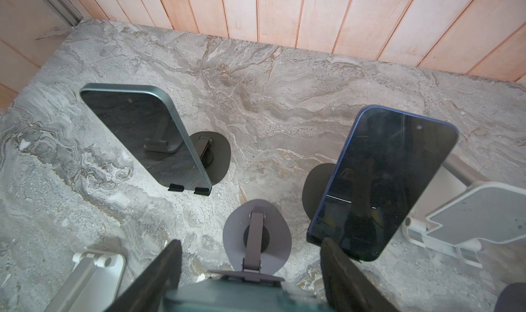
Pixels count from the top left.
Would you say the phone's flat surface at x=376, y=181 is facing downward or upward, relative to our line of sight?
down
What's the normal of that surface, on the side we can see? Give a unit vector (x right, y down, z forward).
[-0.23, 0.41, -0.88]
